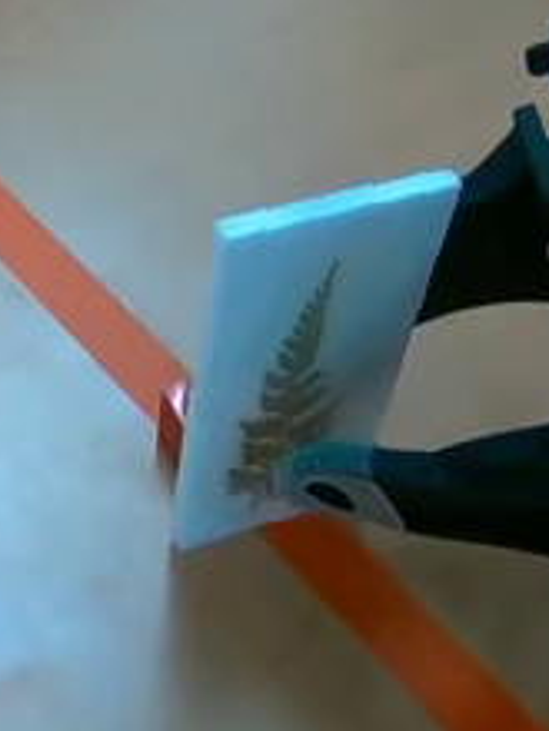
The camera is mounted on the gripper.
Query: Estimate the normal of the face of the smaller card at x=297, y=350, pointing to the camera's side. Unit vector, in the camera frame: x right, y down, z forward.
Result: (0.43, 0.70, -0.56)
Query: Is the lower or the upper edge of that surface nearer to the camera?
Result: The upper edge.
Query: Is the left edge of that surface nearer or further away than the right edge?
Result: Nearer.
